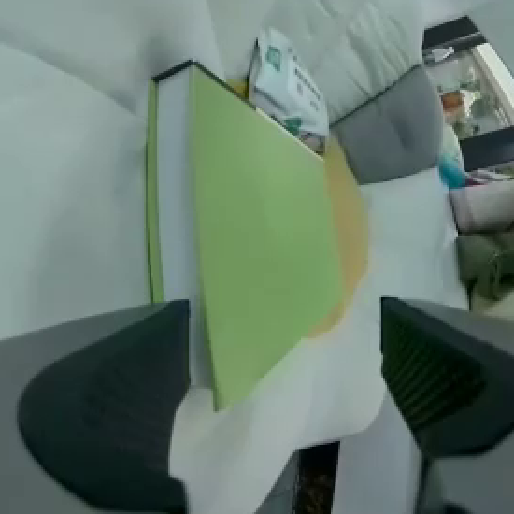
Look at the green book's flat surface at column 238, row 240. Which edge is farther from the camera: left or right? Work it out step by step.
Normal (right, down, forward): x=0.86, y=-0.07, z=-0.51
Result: Right

